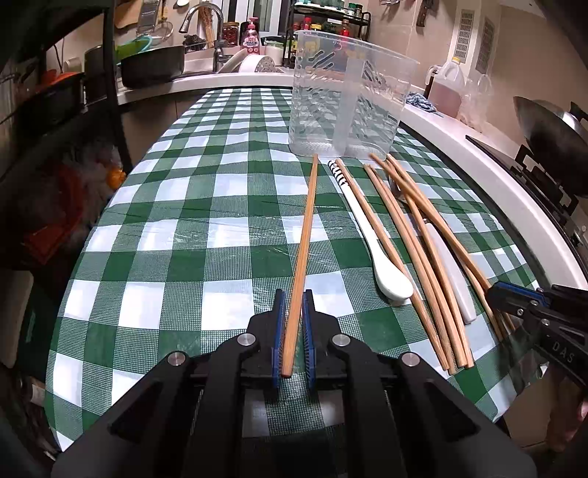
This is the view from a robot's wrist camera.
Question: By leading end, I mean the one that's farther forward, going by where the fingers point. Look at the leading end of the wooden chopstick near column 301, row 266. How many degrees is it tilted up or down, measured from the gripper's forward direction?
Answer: up by 27 deg

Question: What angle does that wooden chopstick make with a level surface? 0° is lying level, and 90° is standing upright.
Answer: 4 deg

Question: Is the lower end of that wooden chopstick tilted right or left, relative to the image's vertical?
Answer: left

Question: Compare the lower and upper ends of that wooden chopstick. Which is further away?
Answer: upper

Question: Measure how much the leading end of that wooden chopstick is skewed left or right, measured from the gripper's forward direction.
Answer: right by 9 deg

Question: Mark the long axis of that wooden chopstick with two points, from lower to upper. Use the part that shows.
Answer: column 284, row 377 and column 316, row 154

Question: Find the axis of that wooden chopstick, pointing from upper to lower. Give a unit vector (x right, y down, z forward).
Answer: [-0.13, 0.67, -0.73]

